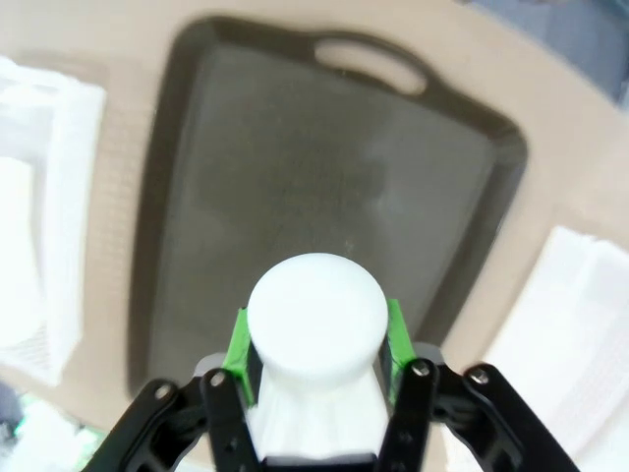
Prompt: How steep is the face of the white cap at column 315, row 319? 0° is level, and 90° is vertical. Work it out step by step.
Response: Normal (right, down, forward): [0.02, -0.64, -0.77]
Up: [0.02, 0.34, -0.94]
Result: 60 degrees.

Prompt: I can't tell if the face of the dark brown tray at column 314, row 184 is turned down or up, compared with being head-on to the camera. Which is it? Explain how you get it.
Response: Normal (right, down, forward): [0.03, 0.35, -0.93]
Result: Down.

